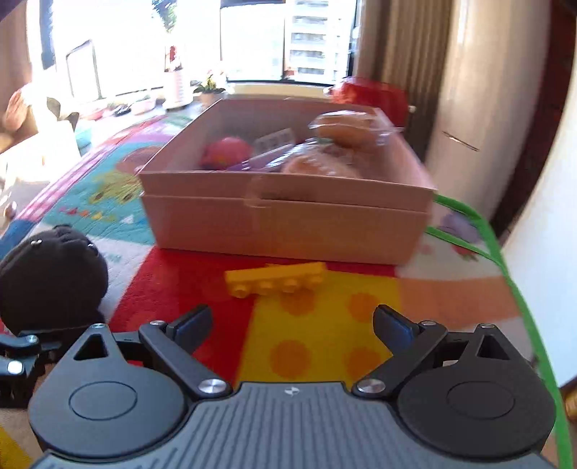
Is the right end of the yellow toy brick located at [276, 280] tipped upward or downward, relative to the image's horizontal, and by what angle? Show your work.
Ends: right [327, 273]; left [225, 286]
Result: up by 7°

